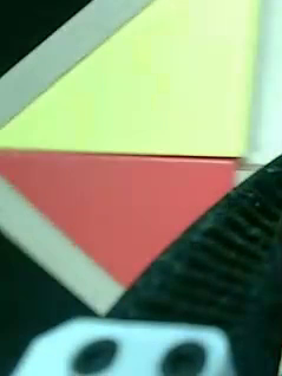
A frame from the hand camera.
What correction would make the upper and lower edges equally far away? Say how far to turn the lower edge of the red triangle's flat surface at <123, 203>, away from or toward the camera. turn it toward the camera by 22 degrees
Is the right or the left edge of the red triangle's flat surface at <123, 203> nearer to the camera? right
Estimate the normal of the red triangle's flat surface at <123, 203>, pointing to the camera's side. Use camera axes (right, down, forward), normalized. x=-0.19, y=0.34, z=-0.92
